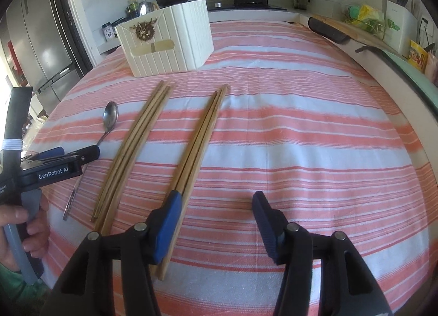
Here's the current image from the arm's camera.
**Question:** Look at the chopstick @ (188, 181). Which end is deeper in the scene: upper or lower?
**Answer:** the upper end

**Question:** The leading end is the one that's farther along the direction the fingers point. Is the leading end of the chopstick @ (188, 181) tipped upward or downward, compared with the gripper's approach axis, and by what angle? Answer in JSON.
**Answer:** {"direction": "up", "degrees": 39}

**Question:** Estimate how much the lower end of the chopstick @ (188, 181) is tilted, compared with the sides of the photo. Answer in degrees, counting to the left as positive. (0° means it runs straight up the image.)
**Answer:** 16

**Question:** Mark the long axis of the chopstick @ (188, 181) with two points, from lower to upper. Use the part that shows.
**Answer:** (162, 280) and (219, 82)

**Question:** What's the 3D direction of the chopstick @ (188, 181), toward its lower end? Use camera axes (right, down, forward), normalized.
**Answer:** [-0.17, 0.82, -0.54]

